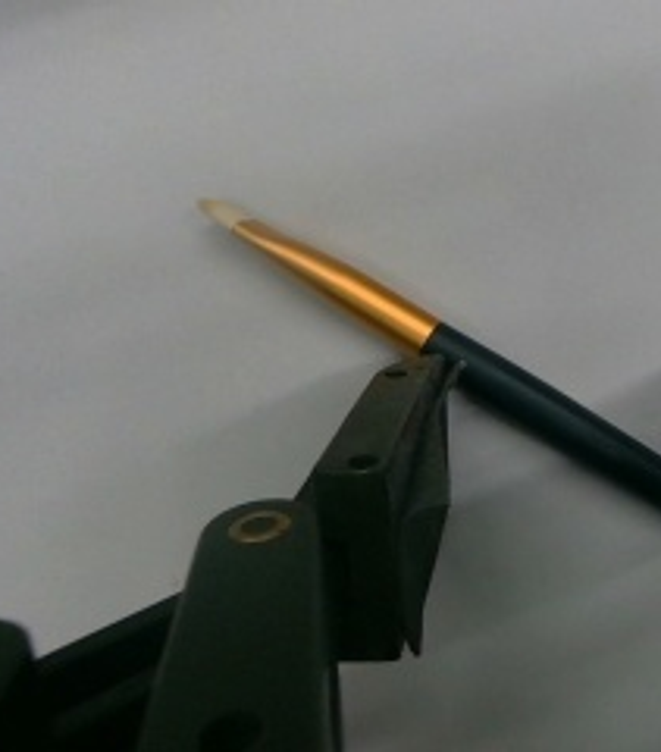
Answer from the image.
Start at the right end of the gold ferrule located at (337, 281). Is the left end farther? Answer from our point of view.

yep

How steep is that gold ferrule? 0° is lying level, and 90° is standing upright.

1°

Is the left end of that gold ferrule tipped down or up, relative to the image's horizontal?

up

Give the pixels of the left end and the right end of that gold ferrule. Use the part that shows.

(237, 219) and (429, 337)

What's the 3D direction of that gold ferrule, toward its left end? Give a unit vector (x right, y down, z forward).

(-0.81, -0.52, 0.27)

